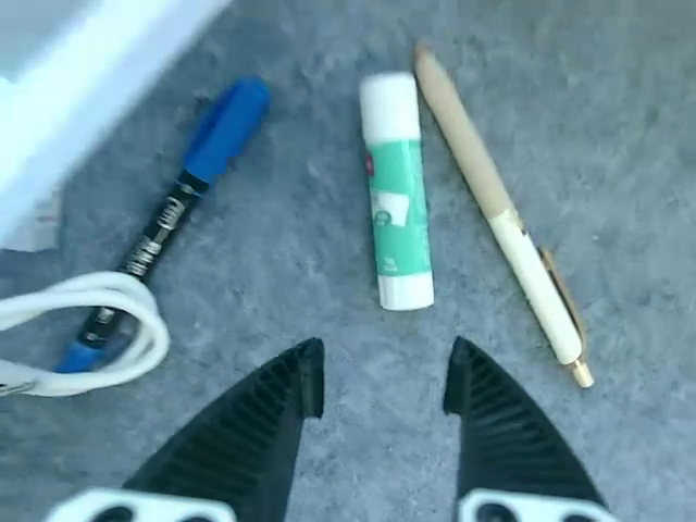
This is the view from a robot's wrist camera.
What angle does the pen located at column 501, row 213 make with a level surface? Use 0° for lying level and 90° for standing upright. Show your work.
Ends: lower column 592, row 385; upper column 414, row 47
Axis, upper to lower (right, down, forward): x=0.49, y=0.87, z=0.08
Up: x=0.01, y=0.10, z=-0.99
Result: 1°
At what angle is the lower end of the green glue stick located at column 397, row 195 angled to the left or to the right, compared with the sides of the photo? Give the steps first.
Ends: lower column 407, row 310; upper column 387, row 73
Result: right by 5°
